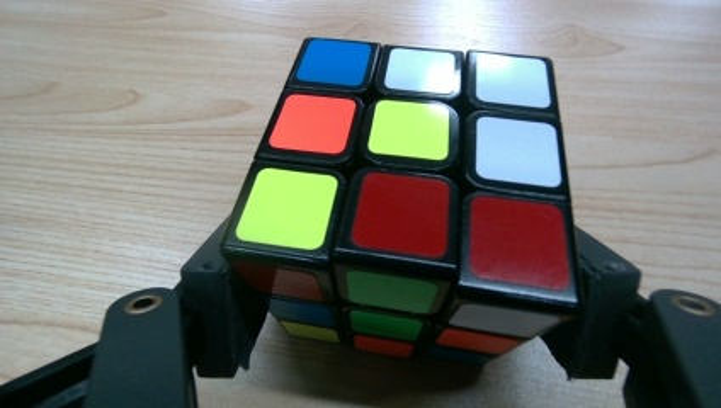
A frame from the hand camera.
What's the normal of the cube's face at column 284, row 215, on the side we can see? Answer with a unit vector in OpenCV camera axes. [-0.03, -0.50, -0.87]
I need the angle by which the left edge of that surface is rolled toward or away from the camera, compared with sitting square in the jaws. away from the camera by 3°
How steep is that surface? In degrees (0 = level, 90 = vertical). 2°
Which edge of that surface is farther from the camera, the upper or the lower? the upper edge
